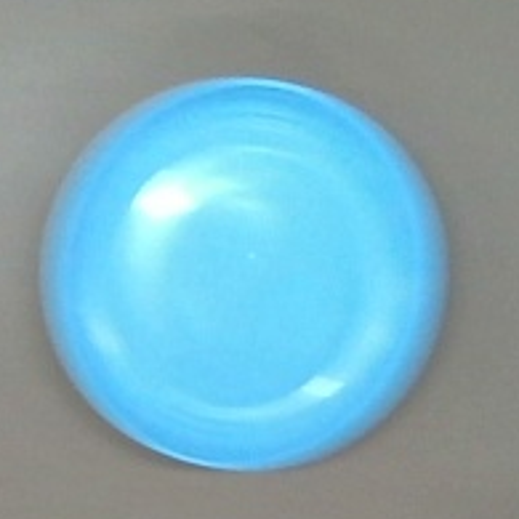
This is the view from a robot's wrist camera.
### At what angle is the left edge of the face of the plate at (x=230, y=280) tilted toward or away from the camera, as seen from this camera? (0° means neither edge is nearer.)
Away from the camera by 2 degrees.

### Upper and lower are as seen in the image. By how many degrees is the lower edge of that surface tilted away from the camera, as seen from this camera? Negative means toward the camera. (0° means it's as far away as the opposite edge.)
1

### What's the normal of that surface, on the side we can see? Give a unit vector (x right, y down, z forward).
x=0.00, y=-0.01, z=-1.00

